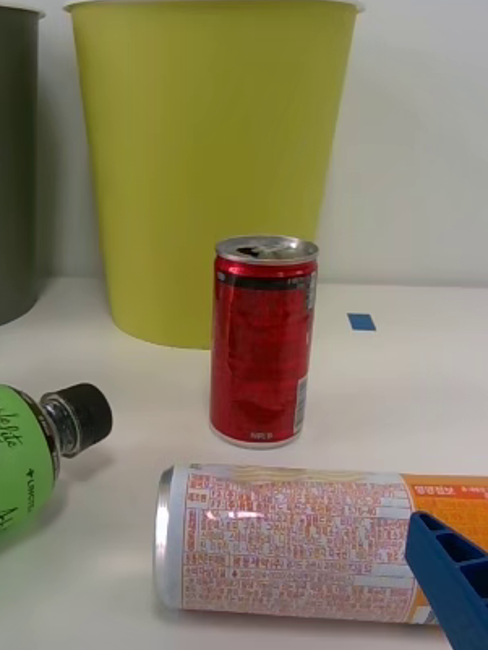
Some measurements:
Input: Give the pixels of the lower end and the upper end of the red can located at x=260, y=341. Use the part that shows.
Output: x=253, y=446 and x=266, y=235
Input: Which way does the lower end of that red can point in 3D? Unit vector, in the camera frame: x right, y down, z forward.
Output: x=-0.04, y=0.93, z=0.37
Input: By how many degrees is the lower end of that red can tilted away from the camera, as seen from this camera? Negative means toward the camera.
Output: 24
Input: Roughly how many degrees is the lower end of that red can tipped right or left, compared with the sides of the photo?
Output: 4° left
